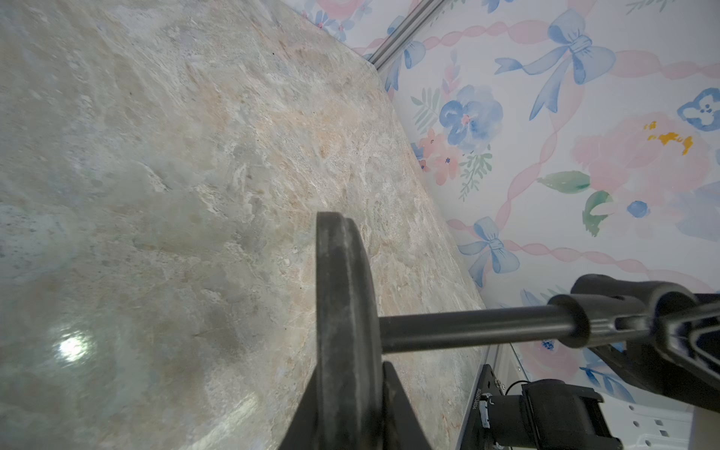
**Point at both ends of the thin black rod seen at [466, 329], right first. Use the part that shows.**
[574, 322] and [380, 336]

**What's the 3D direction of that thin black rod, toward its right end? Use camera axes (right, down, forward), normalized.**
x=0.99, y=-0.01, z=0.16

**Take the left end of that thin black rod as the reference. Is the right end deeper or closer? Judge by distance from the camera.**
Deeper

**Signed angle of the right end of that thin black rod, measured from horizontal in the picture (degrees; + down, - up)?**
-4

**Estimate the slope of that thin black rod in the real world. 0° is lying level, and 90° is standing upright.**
38 degrees

